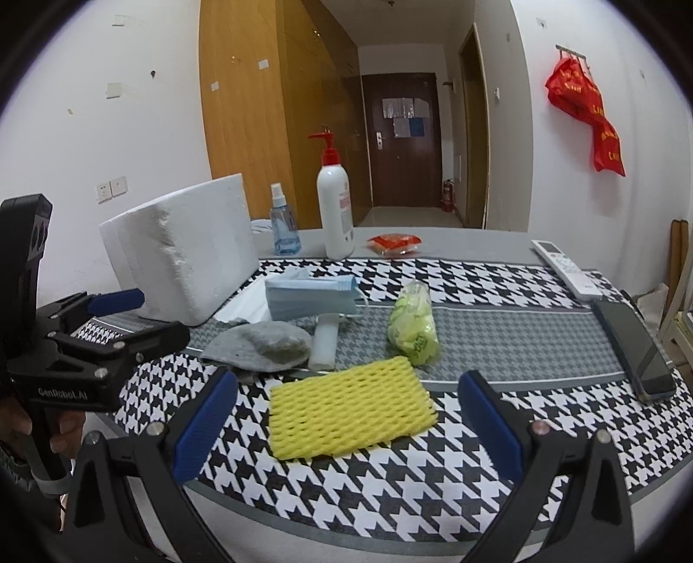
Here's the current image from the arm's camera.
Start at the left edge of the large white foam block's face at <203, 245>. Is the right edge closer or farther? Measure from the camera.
Farther.
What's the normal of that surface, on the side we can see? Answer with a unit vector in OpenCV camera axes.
x=0.97, y=0.03, z=-0.24
